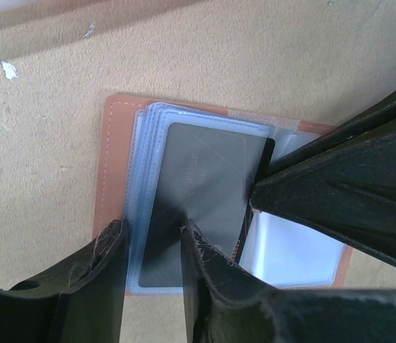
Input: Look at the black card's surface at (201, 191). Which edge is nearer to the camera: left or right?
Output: the left edge
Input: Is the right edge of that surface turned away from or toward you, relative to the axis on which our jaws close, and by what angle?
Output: 14 degrees away from me
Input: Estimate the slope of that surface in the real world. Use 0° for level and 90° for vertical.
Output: 1 degree
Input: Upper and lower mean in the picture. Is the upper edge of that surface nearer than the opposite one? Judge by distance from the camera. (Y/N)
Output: Y
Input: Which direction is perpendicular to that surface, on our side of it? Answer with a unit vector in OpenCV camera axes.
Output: [0.33, 0.26, -0.91]
